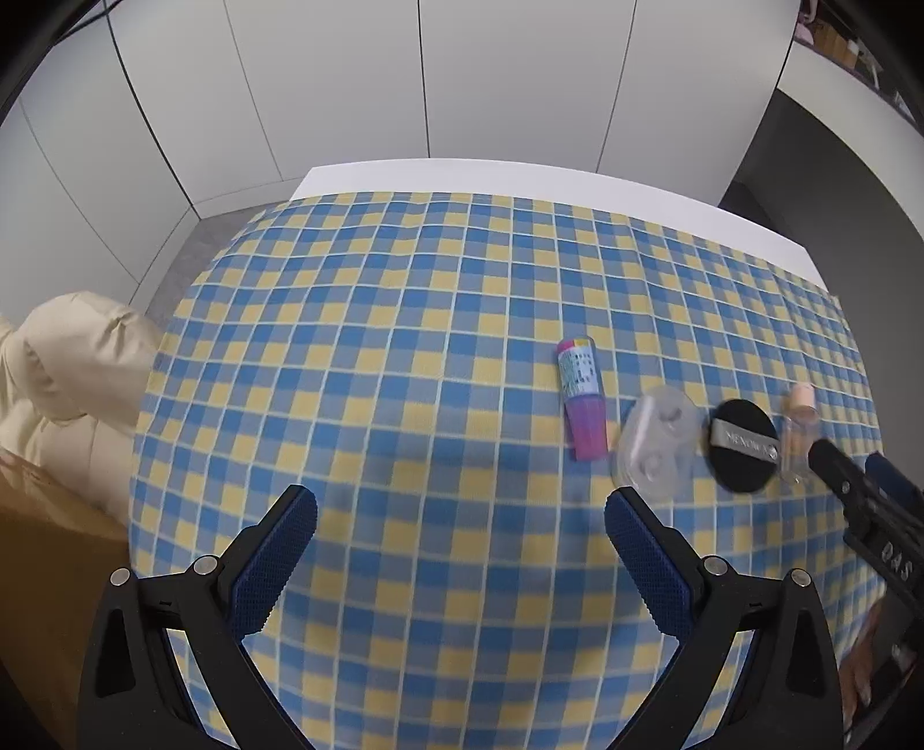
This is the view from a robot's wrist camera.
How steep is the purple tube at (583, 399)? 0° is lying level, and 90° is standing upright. 9 deg
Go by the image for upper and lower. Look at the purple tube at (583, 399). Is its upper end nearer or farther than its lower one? farther
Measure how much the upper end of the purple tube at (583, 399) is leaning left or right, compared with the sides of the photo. left by 6 deg
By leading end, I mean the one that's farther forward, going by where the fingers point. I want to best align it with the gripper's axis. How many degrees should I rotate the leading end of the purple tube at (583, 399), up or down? turn it down by 59 deg
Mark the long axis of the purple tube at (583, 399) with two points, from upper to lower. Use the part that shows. (575, 338) and (588, 461)
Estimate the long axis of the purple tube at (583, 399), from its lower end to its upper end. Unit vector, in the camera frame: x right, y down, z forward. x=-0.03, y=-0.95, z=0.31
